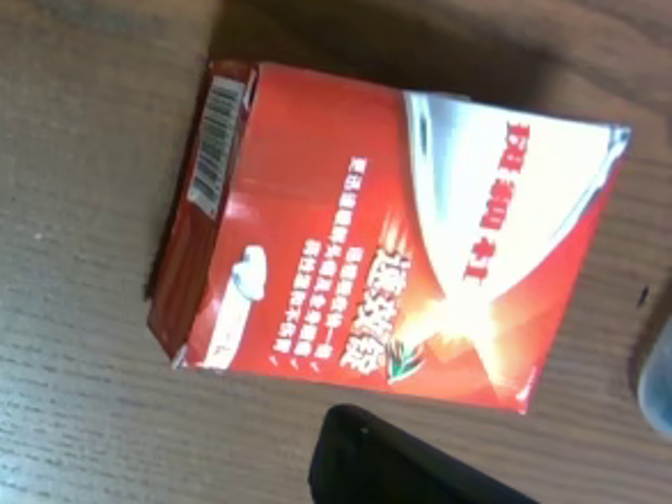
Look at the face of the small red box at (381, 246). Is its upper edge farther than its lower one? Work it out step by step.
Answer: Normal (right, down, forward): [0.47, 0.28, -0.83]
Result: no
